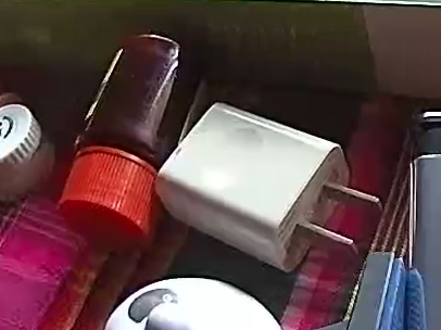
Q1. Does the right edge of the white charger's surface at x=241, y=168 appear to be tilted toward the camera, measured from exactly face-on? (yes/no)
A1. Yes

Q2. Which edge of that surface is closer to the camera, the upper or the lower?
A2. The lower edge

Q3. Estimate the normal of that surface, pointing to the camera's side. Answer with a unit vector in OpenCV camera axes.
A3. (-0.31, -0.59, -0.74)

